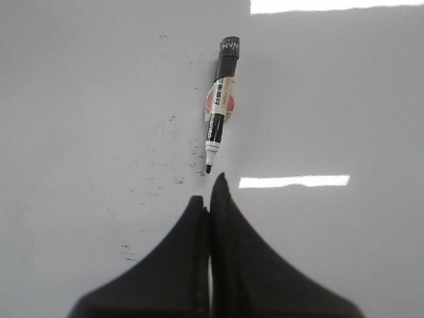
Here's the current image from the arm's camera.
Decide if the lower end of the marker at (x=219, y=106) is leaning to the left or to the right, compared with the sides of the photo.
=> to the left
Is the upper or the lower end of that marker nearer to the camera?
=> the lower end
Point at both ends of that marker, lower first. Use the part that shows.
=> (x=207, y=173) and (x=232, y=36)
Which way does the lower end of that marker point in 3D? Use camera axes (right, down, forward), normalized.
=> (-0.18, 0.98, -0.09)
